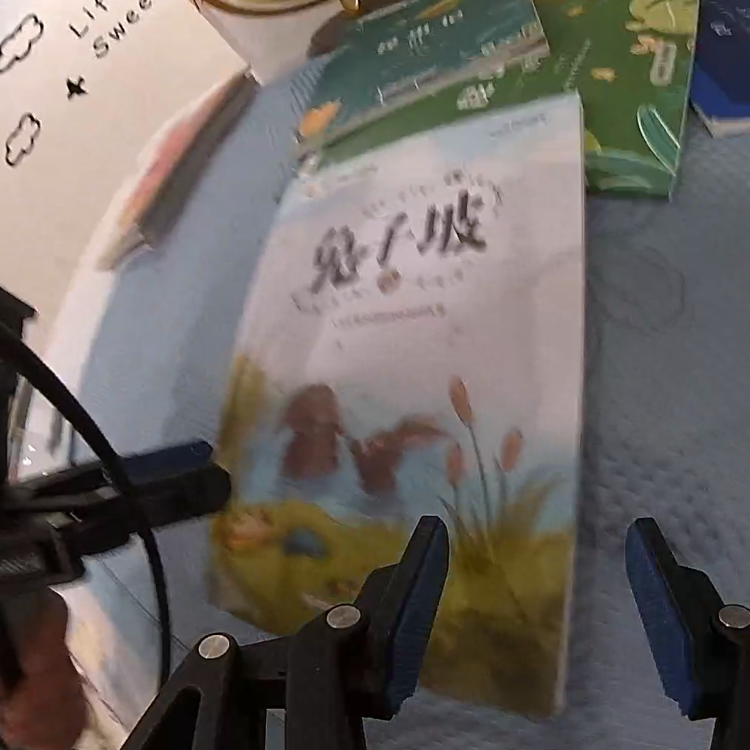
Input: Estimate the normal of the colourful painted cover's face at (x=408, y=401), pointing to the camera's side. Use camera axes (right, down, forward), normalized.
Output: [-0.57, -0.31, -0.76]
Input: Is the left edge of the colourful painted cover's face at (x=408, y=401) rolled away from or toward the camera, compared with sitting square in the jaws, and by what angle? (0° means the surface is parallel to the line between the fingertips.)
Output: Away by 16 deg.
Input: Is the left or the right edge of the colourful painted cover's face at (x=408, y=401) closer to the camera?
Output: Right.
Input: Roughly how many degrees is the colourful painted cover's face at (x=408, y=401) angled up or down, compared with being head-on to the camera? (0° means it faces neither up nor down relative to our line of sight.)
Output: Up by 18 deg.
